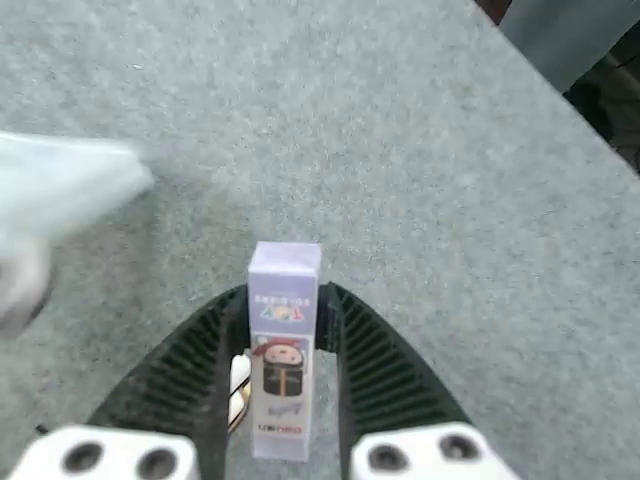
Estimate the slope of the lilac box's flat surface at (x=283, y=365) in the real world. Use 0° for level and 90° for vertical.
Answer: 34 degrees
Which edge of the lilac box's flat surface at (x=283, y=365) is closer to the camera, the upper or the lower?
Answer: the upper edge
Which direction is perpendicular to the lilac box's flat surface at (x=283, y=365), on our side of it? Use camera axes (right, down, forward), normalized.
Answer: [-0.06, 0.35, -0.94]
